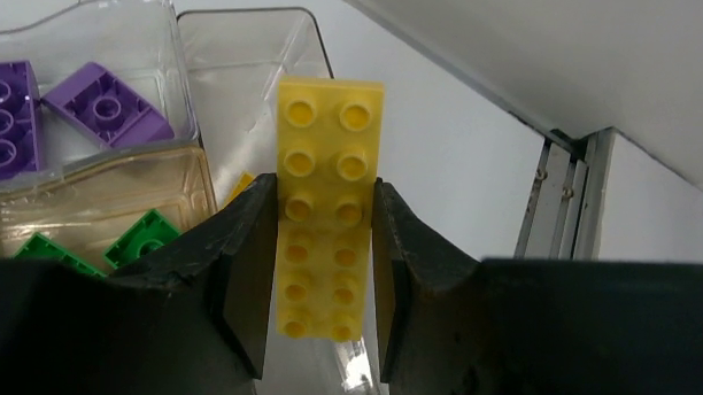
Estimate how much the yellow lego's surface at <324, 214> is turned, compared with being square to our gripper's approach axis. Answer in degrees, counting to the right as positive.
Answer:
-1
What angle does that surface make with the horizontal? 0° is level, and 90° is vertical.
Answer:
44 degrees
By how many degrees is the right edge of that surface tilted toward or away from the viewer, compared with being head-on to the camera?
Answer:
toward the viewer by 4 degrees
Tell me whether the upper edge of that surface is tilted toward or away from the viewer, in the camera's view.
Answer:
toward the viewer
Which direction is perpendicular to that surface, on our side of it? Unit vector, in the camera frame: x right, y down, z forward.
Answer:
(-0.01, 0.40, -0.92)
